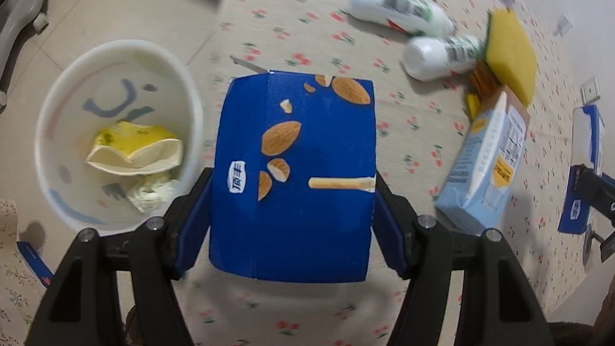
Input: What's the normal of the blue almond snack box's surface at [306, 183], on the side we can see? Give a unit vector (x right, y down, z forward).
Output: [0.03, -0.02, -1.00]
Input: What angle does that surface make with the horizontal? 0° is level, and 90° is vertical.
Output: 11 degrees
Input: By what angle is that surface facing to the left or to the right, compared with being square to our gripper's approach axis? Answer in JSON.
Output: {"direction": "left", "degrees": 4}
